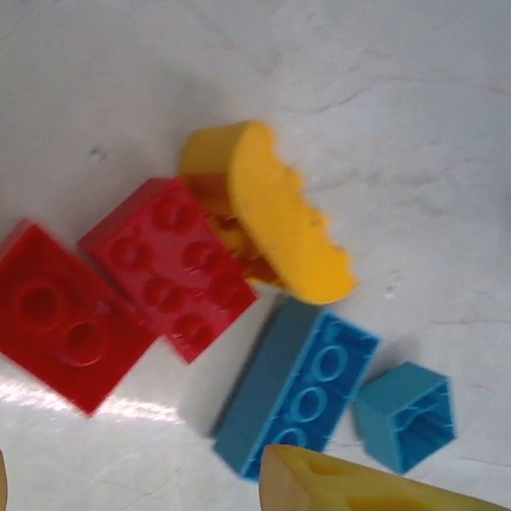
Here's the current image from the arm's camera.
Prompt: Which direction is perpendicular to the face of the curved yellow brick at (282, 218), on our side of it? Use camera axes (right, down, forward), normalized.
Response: [0.57, 0.14, -0.81]

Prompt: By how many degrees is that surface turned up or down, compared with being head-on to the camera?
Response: Down by 6°.

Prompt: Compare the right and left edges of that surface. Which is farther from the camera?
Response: Right.

